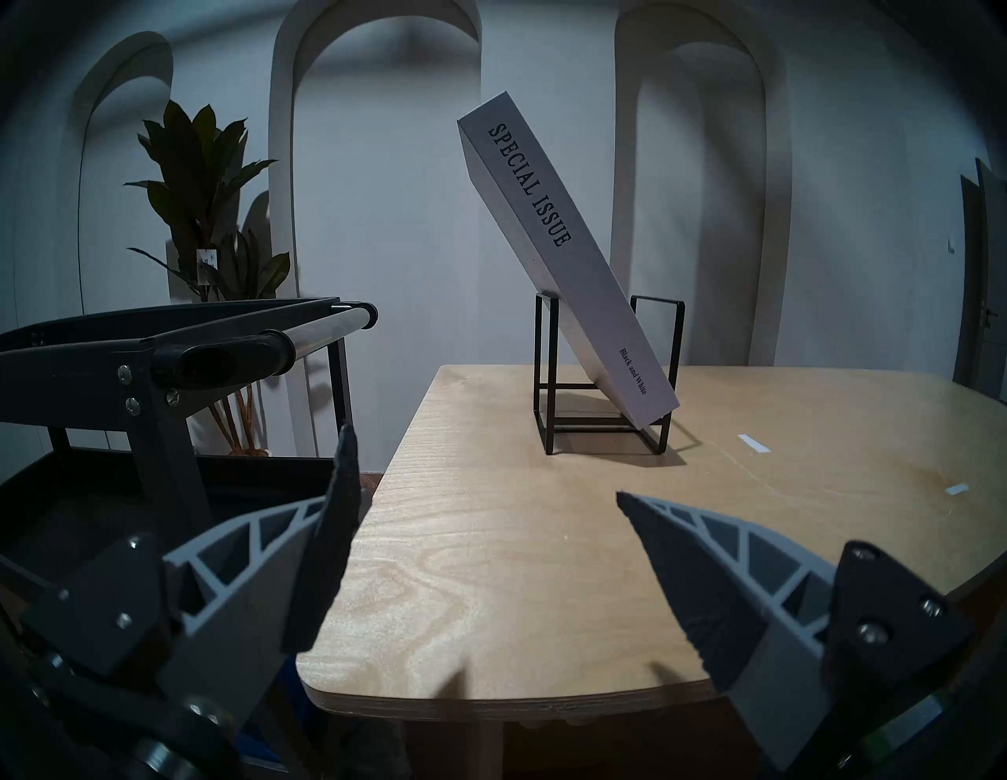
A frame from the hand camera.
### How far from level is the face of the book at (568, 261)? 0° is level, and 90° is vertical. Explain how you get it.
Normal (right, down, forward): [0.00, 0.32, -0.95]
Up: [0.01, -0.96, -0.30]
Result: 89°

